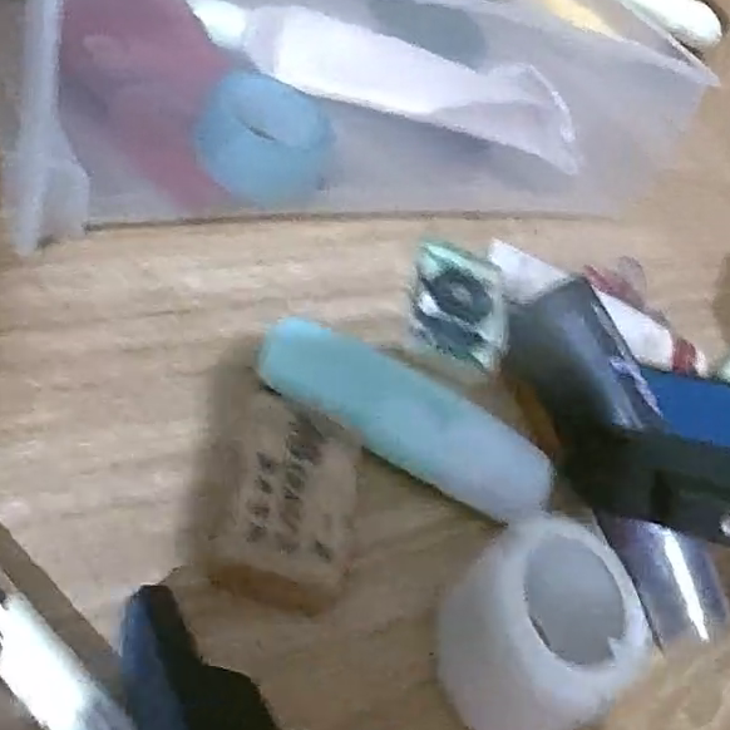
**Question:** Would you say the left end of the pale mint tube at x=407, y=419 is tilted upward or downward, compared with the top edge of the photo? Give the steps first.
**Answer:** Ends: left x=264, y=337; right x=545, y=505
Result: up

